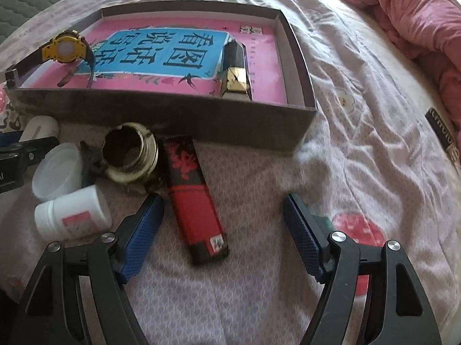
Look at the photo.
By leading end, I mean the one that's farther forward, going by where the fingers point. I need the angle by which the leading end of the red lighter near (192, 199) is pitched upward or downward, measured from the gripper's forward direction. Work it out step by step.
Ends: upper (174, 135); lower (212, 262)
Axis, lower to upper (right, down, forward): x=-0.33, y=-0.90, z=0.29
Fingers: x=-0.03, y=-0.39, z=0.92
Result: 48 deg up
